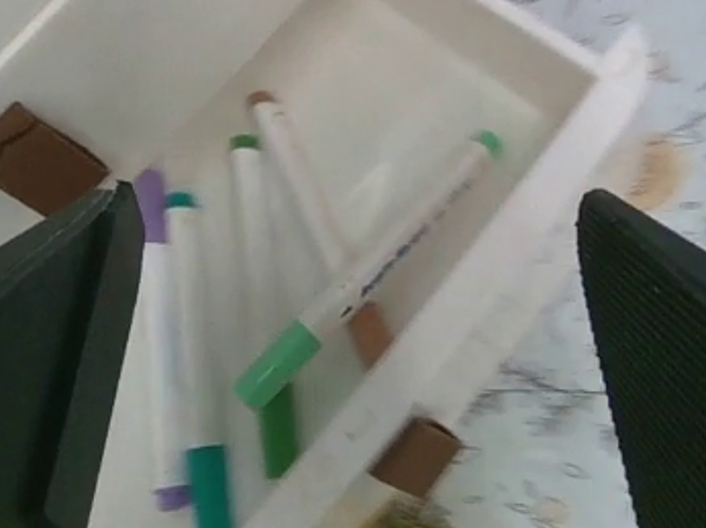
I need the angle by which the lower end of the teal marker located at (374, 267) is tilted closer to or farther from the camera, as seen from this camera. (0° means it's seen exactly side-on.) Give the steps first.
Ends: lower (242, 400); upper (500, 140)
Axis, upper to lower (right, down, forward): [-0.71, 0.70, -0.10]
Result: Closer by 7°
